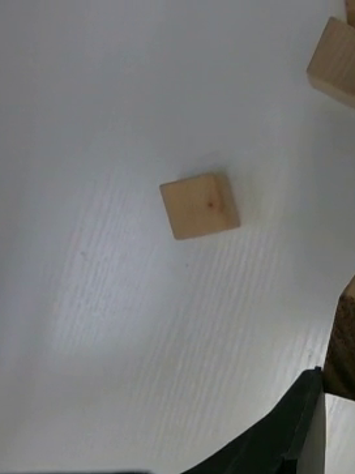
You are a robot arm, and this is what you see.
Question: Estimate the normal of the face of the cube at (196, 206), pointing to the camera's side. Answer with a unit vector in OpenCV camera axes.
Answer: [-0.30, 0.05, -0.95]

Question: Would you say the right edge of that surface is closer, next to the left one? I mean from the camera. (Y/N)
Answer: Y

